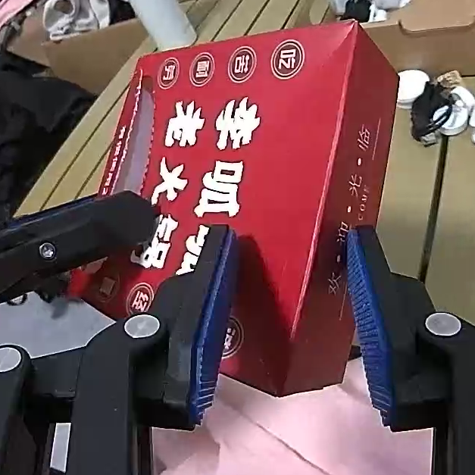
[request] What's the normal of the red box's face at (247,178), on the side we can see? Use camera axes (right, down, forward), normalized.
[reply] x=-0.64, y=-0.18, z=-0.75
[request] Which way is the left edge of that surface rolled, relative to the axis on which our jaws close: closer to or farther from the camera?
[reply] farther
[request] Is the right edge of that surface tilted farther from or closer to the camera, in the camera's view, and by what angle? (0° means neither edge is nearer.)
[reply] 40 degrees closer
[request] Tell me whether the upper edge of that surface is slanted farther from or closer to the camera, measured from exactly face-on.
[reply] farther
